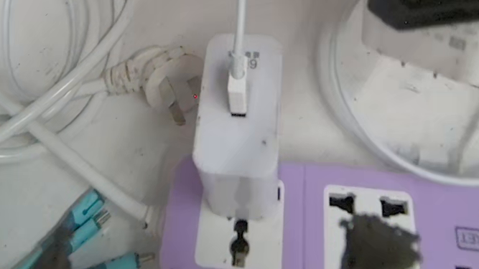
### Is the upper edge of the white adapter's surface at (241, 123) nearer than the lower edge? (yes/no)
no

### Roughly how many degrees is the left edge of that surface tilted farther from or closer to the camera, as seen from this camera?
farther by 1 deg

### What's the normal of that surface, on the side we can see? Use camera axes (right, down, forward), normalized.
(-0.03, -0.37, -0.93)

